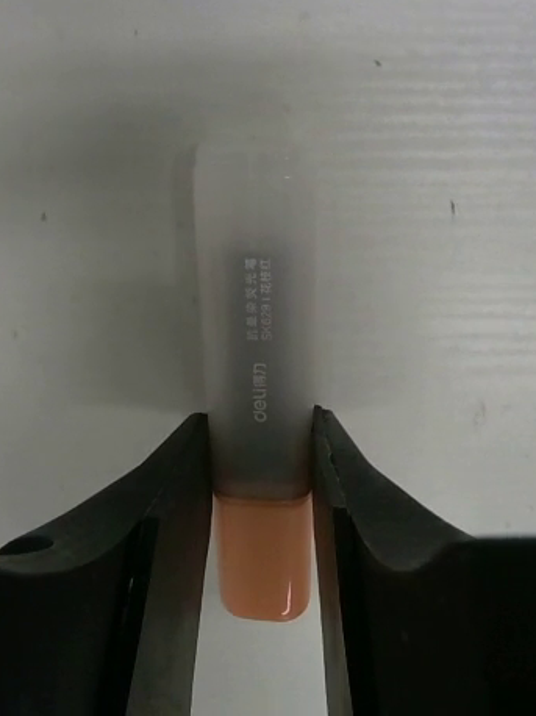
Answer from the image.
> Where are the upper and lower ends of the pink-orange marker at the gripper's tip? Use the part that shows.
<261, 139> and <261, 620>
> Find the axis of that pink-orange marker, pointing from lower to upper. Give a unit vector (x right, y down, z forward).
(0.00, -0.95, -0.31)
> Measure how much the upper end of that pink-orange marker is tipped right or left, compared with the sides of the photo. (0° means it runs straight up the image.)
0 deg
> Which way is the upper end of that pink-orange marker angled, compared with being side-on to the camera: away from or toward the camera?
toward
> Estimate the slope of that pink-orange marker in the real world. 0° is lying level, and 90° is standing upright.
11 deg
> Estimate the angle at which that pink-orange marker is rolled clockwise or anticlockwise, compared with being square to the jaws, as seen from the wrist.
clockwise by 2 deg
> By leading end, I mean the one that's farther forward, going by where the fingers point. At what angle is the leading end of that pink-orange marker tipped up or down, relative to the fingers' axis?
up by 57 deg
